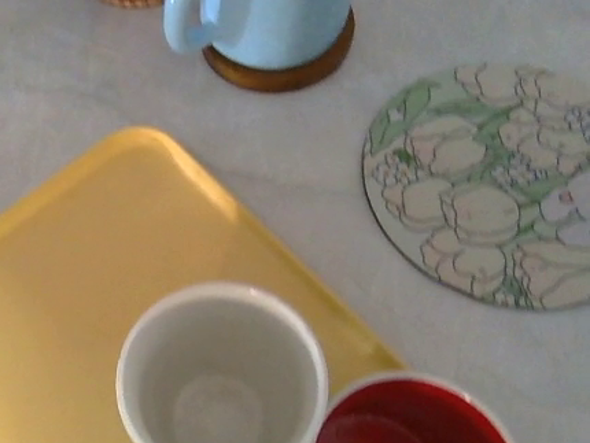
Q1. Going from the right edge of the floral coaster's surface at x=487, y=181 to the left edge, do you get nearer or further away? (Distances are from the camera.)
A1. nearer

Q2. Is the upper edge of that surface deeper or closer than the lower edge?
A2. deeper

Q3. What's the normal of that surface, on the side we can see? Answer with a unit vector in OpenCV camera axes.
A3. [0.13, -0.50, -0.85]

